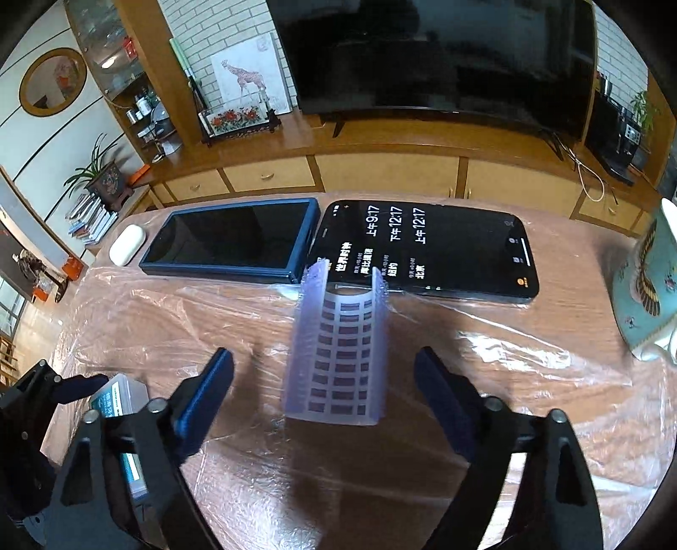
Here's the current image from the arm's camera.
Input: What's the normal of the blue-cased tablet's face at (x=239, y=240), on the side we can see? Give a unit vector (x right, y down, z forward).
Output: (-0.16, -0.54, -0.83)
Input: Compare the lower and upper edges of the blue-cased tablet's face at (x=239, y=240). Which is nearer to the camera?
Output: lower
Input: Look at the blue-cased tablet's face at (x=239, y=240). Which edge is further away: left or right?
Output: left
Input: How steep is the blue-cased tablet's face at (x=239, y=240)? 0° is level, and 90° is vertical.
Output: 1°
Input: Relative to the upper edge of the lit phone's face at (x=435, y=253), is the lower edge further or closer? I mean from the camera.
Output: closer
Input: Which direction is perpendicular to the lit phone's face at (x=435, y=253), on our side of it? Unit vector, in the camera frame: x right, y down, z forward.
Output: (-0.18, -0.56, -0.81)
